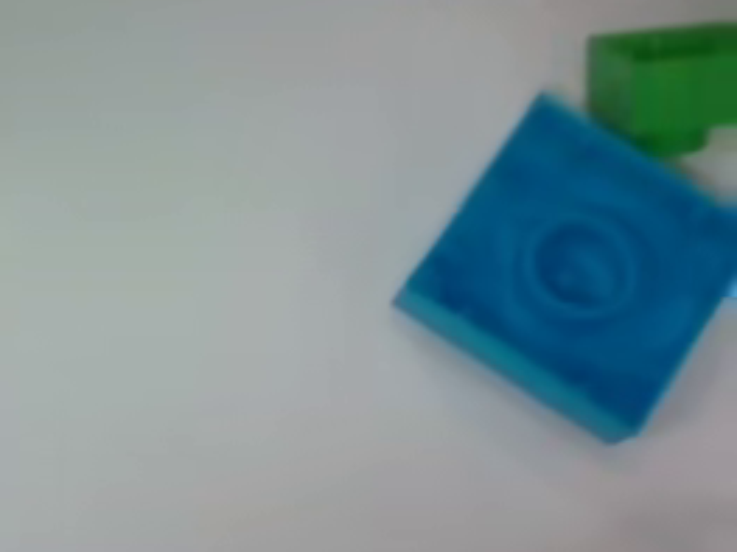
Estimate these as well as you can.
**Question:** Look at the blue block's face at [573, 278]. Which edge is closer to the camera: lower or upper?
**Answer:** The lower edge

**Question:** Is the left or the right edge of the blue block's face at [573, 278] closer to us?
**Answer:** The left edge

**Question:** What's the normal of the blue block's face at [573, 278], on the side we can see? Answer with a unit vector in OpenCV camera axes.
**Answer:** x=0.19, y=-0.17, z=-0.97

